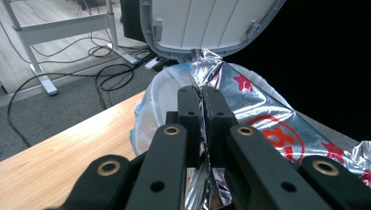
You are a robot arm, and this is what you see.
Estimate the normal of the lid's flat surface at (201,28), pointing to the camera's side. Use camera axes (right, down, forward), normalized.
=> [0.23, 0.86, -0.46]
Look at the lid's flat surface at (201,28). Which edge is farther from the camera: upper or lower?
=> lower
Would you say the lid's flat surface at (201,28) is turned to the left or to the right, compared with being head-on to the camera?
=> right
